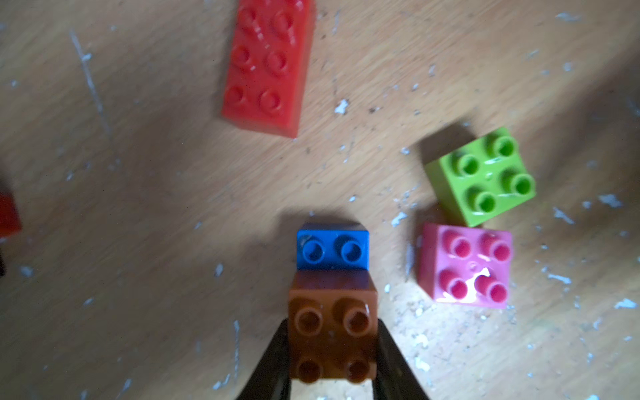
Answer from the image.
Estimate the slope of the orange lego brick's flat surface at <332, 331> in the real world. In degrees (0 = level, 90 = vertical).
1°.
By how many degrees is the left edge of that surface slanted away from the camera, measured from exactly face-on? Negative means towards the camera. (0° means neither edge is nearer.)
0
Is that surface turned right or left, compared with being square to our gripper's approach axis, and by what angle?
2° left.
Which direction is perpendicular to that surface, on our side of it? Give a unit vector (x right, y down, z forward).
[-0.06, 0.02, -1.00]
